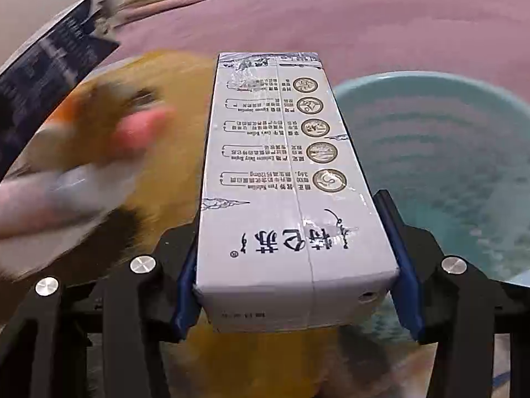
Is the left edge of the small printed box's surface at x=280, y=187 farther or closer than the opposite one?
closer

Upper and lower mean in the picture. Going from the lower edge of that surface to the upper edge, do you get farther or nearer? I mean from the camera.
farther

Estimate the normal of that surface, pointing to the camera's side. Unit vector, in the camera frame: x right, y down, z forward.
[0.08, -0.66, -0.74]

